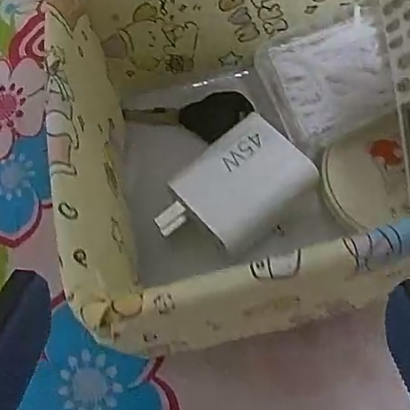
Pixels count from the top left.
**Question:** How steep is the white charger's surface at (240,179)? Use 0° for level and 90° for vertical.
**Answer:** 1 degree

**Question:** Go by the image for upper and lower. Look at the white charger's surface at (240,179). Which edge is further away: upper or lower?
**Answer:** Upper

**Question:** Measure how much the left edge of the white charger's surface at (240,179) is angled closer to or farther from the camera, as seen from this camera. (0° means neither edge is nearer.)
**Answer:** 3 degrees farther

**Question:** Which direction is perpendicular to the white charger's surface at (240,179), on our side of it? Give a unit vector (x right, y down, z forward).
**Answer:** [-0.10, -0.38, -0.92]

